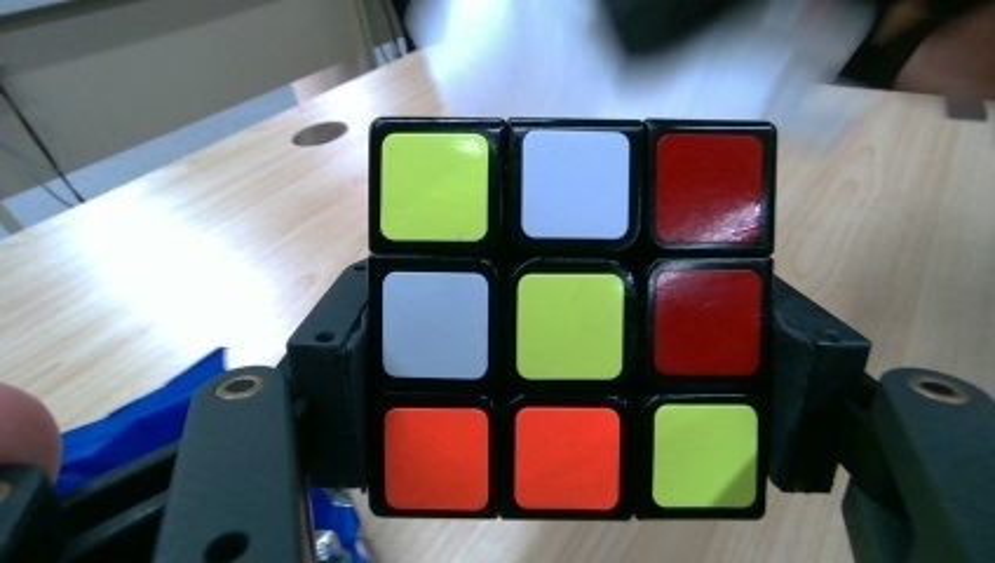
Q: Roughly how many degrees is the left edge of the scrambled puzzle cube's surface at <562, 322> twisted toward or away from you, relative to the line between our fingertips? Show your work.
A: Normal (right, down, forward): x=-0.03, y=0.05, z=-1.00
Line between the fingertips: x=1.00, y=0.01, z=0.00
Result: 2° away from me
